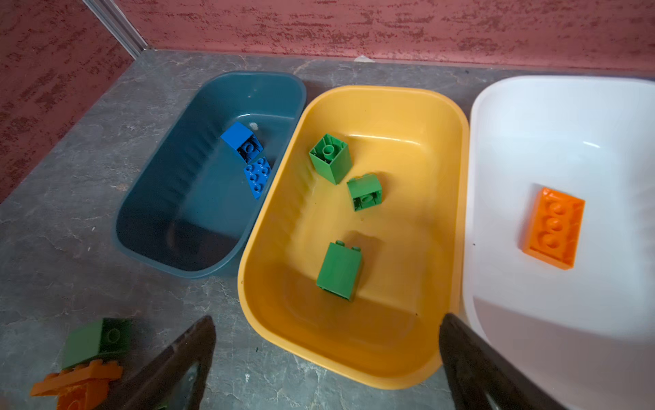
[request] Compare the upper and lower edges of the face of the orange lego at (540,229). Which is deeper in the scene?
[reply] the upper edge
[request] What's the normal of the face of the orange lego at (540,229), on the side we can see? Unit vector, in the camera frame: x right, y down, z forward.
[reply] (-0.22, -0.42, -0.88)
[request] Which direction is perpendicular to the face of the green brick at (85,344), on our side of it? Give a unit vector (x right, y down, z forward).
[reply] (-0.19, -0.42, -0.89)
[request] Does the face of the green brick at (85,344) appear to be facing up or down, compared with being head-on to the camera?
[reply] up
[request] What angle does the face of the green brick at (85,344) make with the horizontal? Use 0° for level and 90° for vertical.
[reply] 1°
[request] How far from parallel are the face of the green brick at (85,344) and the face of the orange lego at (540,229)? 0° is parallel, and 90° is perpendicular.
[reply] 1°
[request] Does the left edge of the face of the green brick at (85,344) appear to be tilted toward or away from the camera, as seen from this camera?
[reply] away from the camera
